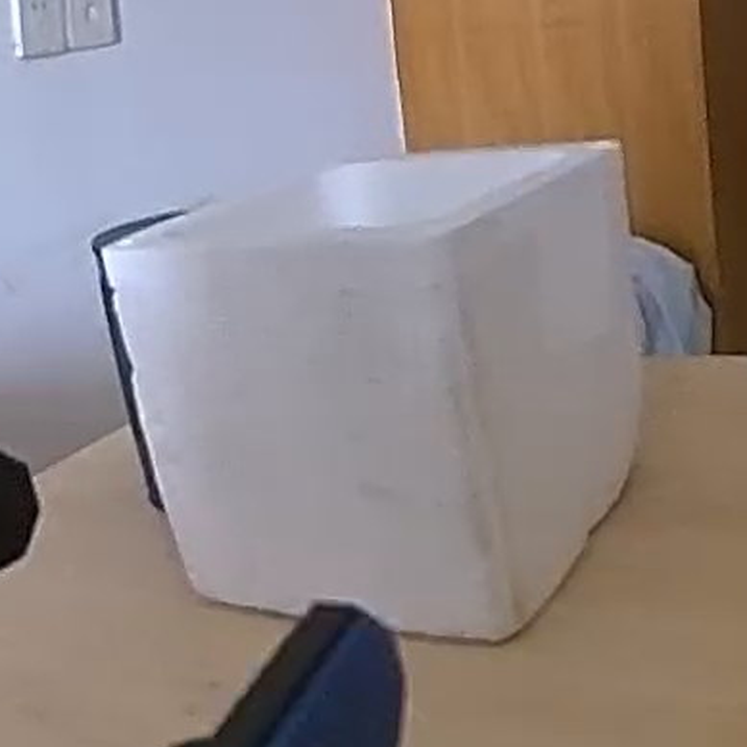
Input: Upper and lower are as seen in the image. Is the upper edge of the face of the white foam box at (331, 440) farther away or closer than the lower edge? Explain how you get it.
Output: Normal (right, down, forward): x=-0.52, y=0.35, z=-0.78
Result: Closer.
